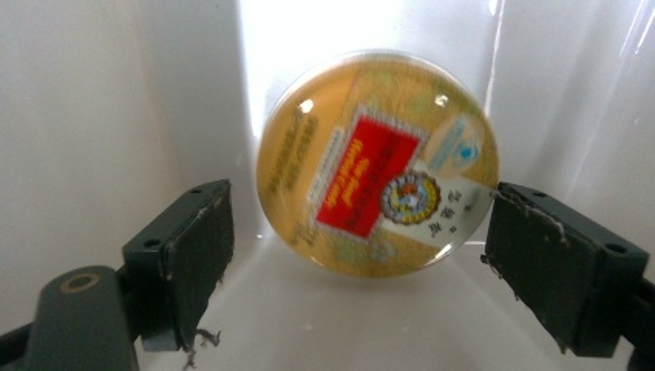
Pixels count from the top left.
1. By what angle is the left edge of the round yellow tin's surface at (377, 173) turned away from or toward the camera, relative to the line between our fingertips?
3° away from the camera.
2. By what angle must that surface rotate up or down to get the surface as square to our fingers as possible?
Turn it 9° up.
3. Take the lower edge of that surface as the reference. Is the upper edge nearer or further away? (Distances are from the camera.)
Nearer.
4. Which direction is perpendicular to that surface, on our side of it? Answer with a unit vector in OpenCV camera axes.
x=-0.04, y=0.45, z=-0.89
